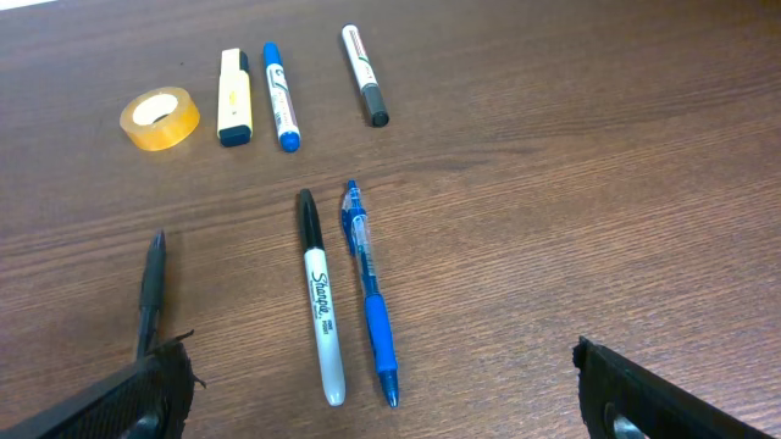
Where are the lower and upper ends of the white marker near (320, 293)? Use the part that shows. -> (338, 405) and (303, 189)
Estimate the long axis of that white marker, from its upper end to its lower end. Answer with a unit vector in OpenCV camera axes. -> (0.24, 0.78, -0.58)
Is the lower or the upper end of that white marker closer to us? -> lower
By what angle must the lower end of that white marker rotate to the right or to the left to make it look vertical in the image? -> turn it 9° left
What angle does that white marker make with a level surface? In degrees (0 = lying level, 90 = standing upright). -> 0°
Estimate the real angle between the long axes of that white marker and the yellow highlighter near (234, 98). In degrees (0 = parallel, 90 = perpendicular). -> 2°
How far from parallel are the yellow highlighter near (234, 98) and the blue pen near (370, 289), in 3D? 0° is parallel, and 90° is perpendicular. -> 3°
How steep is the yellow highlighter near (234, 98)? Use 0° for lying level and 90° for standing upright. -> 1°
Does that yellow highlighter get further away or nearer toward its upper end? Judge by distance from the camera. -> further away
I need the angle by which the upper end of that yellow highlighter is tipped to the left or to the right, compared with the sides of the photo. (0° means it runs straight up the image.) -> 1° left
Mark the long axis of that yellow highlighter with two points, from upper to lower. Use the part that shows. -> (234, 47) and (235, 146)
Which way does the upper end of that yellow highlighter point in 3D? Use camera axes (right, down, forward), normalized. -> (-0.23, -0.80, 0.56)
